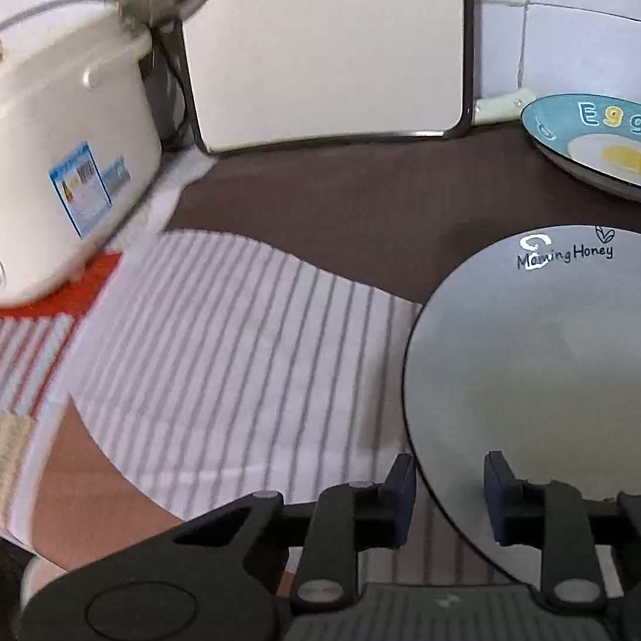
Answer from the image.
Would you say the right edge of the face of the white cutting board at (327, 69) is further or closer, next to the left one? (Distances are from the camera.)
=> closer
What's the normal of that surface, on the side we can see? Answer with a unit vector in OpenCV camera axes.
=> x=-0.23, y=0.63, z=-0.74
